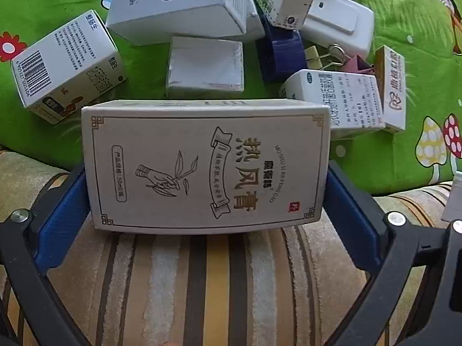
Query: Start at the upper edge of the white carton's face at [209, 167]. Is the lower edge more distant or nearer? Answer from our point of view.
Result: More distant
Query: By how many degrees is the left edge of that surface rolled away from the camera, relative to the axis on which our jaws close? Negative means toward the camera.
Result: -3
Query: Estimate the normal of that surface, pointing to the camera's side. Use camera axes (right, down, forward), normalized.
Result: [0.15, 0.30, -0.94]
